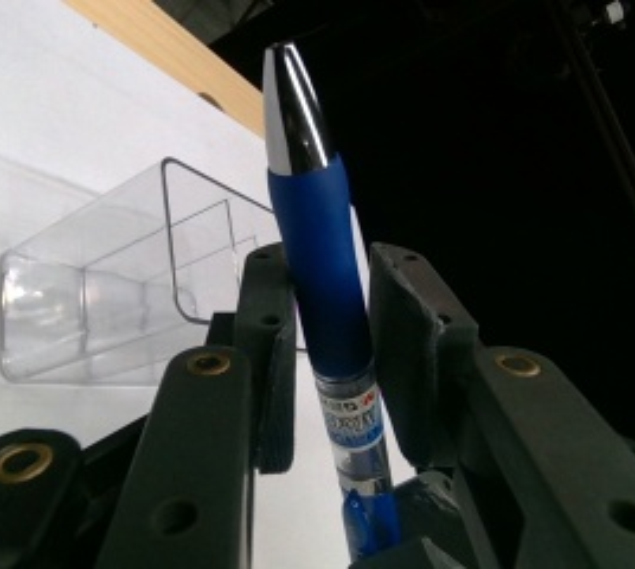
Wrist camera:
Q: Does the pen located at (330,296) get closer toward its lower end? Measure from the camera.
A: No
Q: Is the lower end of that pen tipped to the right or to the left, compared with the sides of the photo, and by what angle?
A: Right by 11°
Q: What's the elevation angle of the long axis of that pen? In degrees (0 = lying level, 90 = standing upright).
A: 19°
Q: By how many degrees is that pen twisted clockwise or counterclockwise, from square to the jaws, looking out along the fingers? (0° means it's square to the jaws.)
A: CCW by 12°
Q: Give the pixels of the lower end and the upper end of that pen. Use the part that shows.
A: (382,555) and (278,44)
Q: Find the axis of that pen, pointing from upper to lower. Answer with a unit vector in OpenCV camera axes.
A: [0.18, 0.83, 0.53]
